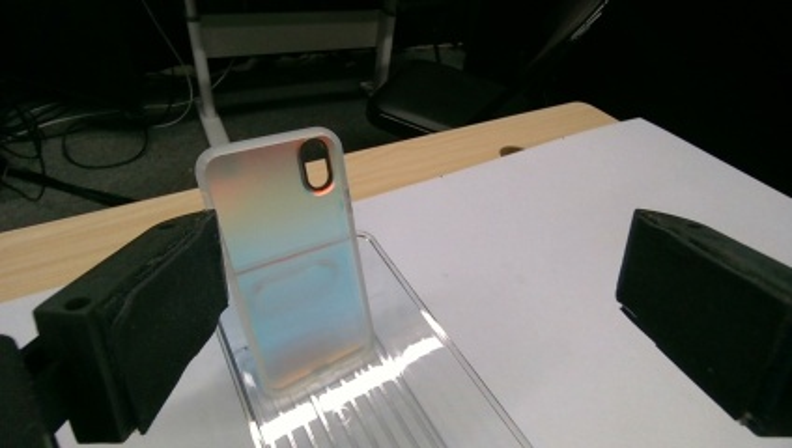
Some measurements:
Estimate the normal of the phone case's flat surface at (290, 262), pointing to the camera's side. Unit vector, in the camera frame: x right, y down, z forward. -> x=0.55, y=0.29, z=-0.78
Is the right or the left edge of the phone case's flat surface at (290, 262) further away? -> Right.
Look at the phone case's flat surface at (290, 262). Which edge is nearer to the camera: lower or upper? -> Upper.
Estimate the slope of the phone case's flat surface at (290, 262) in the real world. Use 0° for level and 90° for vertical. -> 66 degrees.
